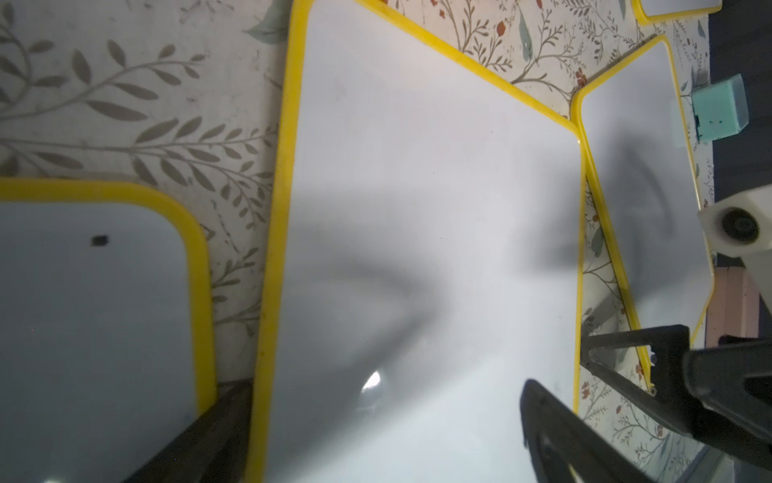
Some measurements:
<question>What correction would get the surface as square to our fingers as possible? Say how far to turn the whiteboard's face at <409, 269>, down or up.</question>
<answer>turn it down by 26°</answer>
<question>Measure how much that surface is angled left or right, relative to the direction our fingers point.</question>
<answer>right by 31°</answer>
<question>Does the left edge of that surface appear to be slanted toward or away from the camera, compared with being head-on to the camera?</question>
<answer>toward</answer>
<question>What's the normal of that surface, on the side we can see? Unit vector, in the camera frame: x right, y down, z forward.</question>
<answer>x=0.47, y=0.00, z=-0.88</answer>
